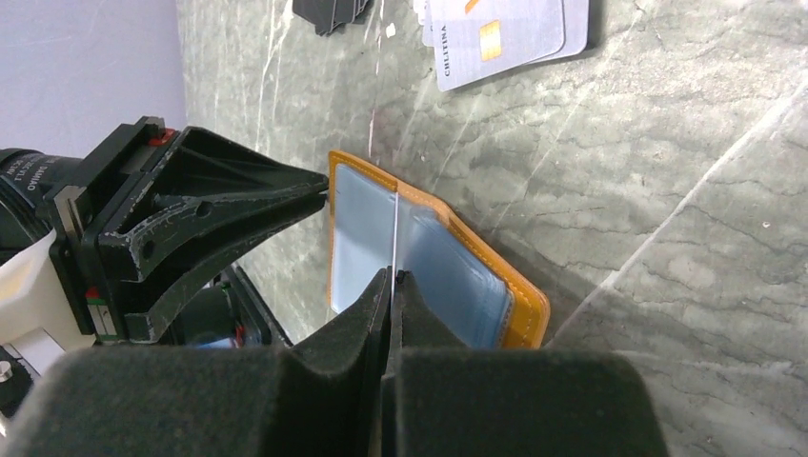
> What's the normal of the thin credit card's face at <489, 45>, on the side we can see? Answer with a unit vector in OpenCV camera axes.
x=-0.80, y=0.13, z=-0.59
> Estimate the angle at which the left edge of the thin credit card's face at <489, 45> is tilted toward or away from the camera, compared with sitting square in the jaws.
52° away.
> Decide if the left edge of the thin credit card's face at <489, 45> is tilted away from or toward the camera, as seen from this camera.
Away.
